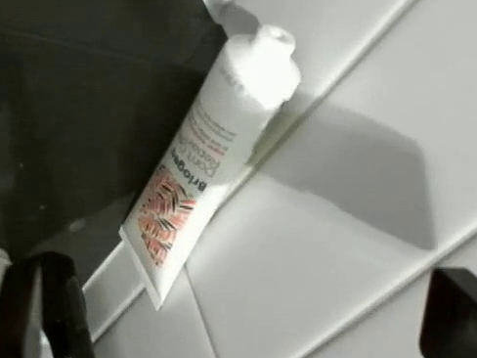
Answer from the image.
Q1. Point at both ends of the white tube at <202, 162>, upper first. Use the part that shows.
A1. <279, 26> and <129, 291>

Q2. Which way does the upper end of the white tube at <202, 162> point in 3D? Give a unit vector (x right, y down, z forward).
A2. [0.43, -0.70, -0.58]

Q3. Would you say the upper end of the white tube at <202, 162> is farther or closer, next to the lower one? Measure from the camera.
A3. Closer

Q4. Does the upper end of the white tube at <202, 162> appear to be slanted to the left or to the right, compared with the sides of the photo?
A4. Right

